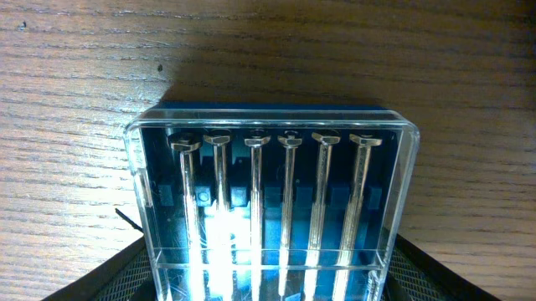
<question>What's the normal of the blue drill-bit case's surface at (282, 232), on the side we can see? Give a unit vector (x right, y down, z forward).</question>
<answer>(0.00, 0.24, -0.97)</answer>
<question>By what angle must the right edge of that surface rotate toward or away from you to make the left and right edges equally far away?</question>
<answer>turn it 3° toward me</answer>
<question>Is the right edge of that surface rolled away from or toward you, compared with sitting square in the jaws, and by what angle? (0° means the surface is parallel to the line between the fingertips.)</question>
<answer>0°</answer>
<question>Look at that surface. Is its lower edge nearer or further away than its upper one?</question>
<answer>further away</answer>
